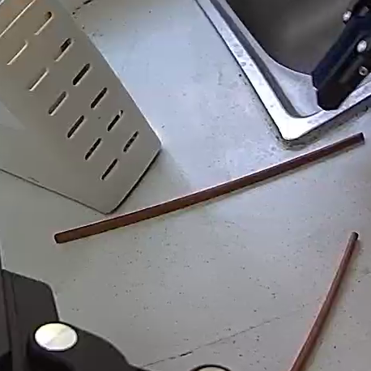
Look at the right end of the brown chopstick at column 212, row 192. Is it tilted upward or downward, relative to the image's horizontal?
Up.

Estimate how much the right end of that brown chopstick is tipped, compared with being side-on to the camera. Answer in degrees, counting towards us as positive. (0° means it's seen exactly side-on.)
13

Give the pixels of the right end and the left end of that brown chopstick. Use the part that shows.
column 363, row 136 and column 54, row 239

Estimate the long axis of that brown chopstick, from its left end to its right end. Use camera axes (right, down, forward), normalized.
x=0.92, y=-0.29, z=-0.25

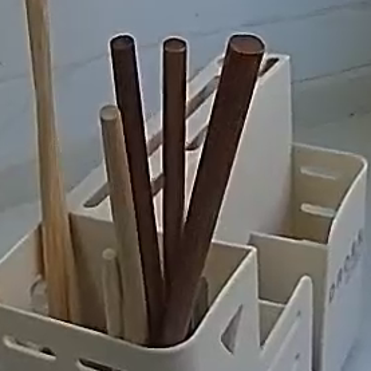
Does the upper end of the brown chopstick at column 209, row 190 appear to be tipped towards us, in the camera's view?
Yes.

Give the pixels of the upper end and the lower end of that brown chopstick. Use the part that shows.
column 252, row 34 and column 165, row 345

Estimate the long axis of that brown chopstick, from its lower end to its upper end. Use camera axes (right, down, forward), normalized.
x=0.18, y=-0.71, z=-0.68

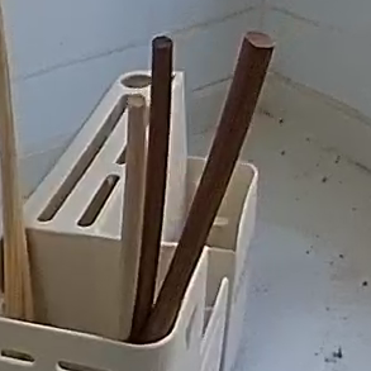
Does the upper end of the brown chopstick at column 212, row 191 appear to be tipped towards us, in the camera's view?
Yes.

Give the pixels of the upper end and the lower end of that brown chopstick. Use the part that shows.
column 261, row 34 and column 149, row 344

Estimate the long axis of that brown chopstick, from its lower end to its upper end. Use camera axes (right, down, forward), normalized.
x=0.27, y=-0.76, z=-0.60

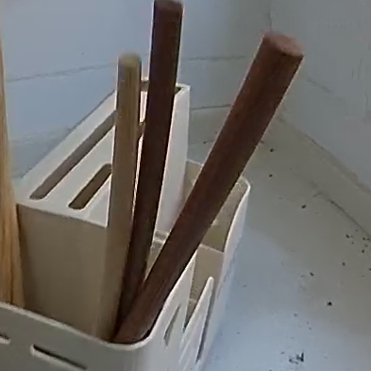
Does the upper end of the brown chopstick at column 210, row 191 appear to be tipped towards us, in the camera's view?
Yes.

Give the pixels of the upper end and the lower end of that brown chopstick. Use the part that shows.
column 287, row 35 and column 122, row 345

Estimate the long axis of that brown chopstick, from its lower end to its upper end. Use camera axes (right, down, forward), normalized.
x=0.35, y=-0.68, z=-0.64

